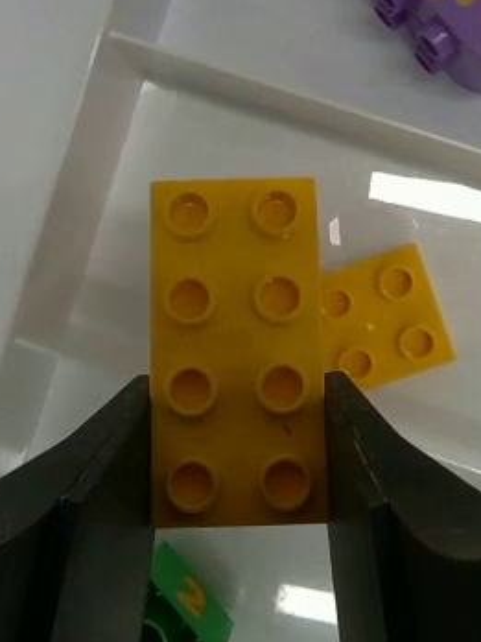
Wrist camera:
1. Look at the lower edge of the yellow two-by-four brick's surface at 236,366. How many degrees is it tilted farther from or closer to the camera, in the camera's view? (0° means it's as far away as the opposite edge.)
4° closer to the camera.
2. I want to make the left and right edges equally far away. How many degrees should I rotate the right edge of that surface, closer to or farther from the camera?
Turn it 1° farther from the camera.
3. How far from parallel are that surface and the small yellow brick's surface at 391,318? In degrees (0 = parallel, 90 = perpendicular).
15°.
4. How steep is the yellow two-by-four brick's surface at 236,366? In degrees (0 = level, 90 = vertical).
16°.
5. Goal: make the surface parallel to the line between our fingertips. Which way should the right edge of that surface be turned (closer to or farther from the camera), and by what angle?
Turn it 2° closer to the camera.
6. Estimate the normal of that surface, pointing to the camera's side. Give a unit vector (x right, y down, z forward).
[-0.02, -0.13, -0.99]
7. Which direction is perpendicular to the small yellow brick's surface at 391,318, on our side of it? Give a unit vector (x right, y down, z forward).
[-0.14, 0.10, -0.99]
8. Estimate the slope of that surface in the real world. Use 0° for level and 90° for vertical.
2°.
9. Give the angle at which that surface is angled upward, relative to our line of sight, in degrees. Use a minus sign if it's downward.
-5
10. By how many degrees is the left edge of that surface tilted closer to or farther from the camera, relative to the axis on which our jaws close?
5° farther from the camera.
